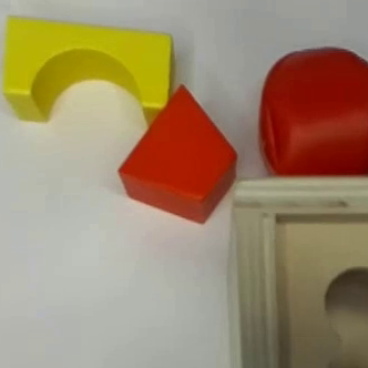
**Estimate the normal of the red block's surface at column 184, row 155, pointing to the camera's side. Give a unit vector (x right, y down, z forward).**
(-0.04, -0.24, -0.97)

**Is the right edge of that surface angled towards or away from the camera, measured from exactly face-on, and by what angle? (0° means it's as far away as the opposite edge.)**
2 degrees towards

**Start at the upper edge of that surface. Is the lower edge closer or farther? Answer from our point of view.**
closer

